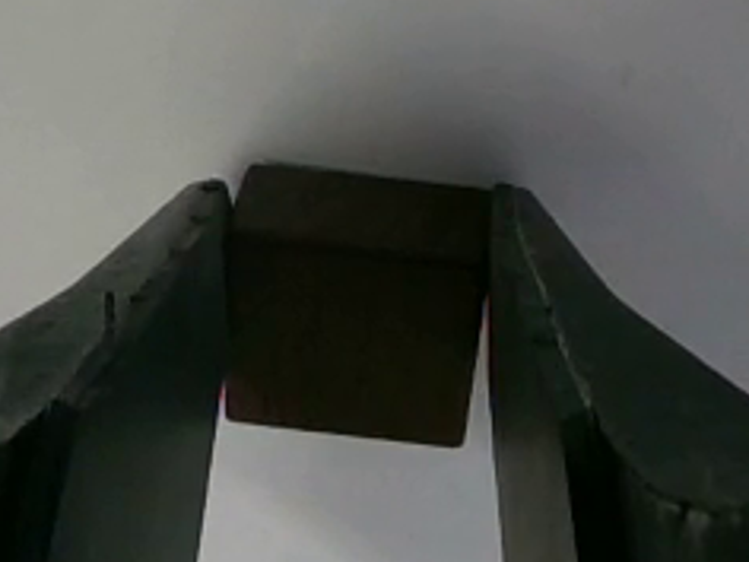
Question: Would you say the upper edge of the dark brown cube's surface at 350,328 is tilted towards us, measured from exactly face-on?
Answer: yes

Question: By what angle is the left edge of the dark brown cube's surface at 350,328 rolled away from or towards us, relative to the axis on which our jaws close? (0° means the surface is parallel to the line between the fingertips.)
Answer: away from us by 4°

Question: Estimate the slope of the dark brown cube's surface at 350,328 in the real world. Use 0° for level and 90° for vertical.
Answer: 4°

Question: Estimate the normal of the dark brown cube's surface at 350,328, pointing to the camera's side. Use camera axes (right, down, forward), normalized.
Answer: (-0.09, 0.66, -0.75)

